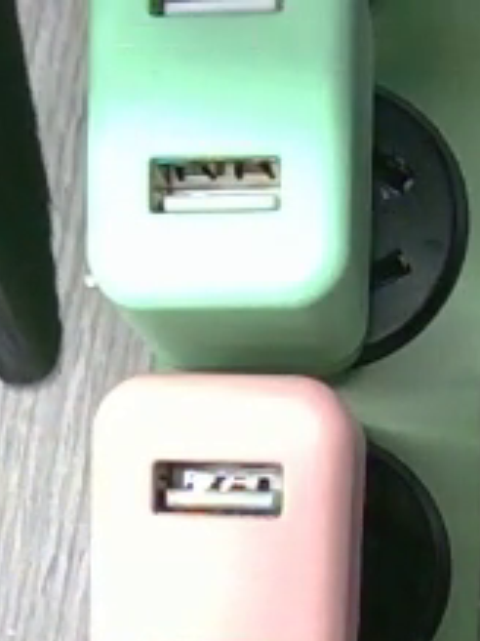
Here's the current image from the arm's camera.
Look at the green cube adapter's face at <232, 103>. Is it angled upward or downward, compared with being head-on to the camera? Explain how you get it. Normal (right, down, forward): (-0.05, -0.17, -0.98)
Result: upward
